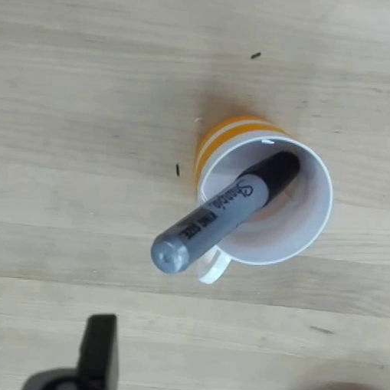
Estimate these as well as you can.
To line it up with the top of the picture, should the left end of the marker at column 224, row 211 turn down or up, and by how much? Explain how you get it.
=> Ends: left column 155, row 264; right column 296, row 155
Result: Turn it 38° up.
